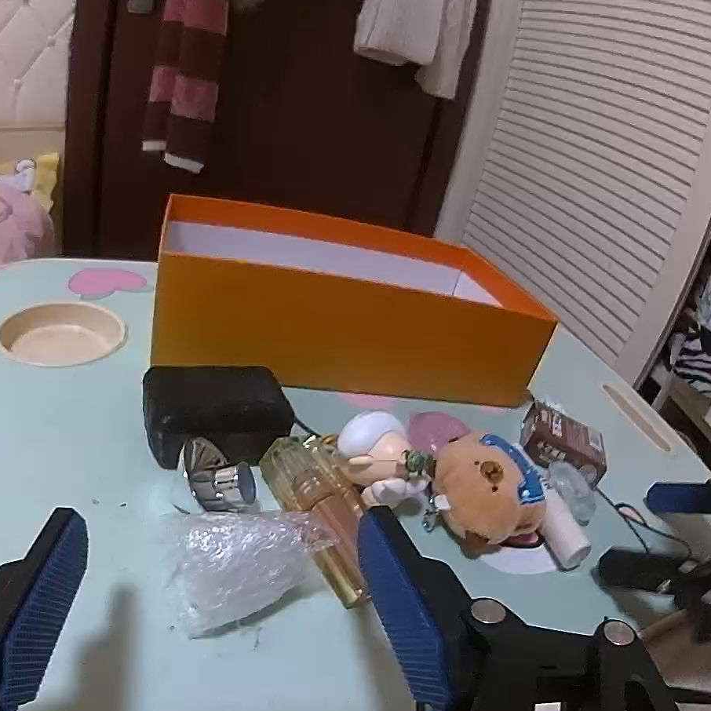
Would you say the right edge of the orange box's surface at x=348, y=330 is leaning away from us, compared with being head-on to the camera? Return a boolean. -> True
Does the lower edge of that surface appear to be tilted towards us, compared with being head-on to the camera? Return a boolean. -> False
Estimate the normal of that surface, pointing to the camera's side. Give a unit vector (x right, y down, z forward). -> x=0.27, y=0.55, z=-0.79
